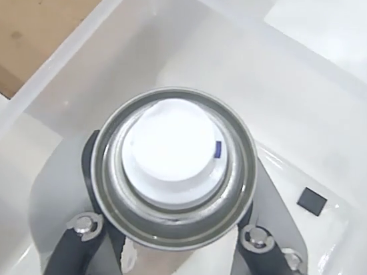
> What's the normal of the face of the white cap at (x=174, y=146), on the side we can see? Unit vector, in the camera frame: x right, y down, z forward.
x=0.02, y=-0.28, z=-0.96
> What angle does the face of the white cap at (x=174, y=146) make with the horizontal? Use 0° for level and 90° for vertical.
2°
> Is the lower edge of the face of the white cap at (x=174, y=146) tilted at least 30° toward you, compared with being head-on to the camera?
no
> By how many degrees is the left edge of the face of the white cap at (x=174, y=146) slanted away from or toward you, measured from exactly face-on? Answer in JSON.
{"direction": "none", "degrees": 0}
